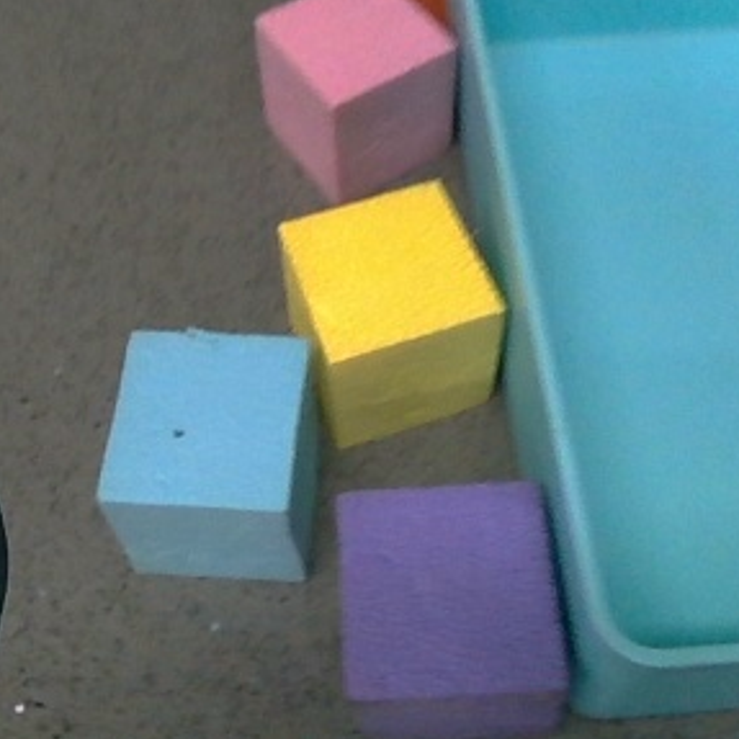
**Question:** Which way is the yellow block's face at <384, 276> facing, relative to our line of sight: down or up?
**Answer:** Up.

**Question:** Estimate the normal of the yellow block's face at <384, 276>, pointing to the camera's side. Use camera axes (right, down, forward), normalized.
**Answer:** [-0.03, -0.48, -0.88]

